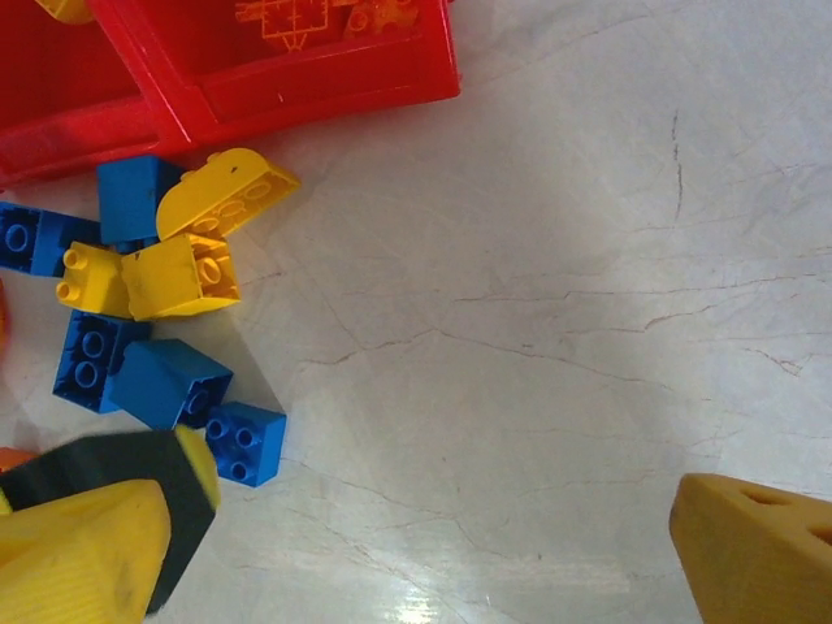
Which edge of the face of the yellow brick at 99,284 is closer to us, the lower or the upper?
The upper edge

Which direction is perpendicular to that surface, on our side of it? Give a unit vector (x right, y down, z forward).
[0.44, 0.20, -0.87]

